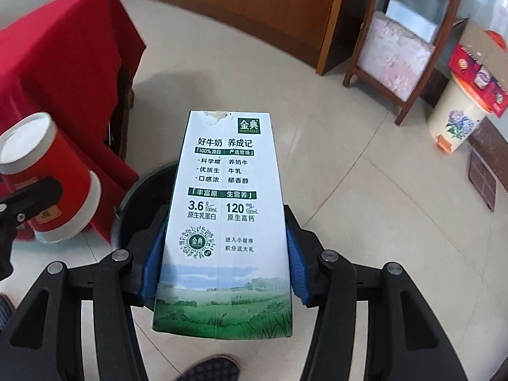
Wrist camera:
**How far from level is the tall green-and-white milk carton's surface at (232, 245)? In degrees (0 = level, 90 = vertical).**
4°.

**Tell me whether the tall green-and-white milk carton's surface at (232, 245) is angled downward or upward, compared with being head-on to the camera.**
Up.

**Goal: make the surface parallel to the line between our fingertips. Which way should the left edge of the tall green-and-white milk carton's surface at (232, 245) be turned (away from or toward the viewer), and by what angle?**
0°.

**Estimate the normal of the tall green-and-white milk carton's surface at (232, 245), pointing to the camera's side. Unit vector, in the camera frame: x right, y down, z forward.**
x=0.12, y=-0.50, z=-0.86

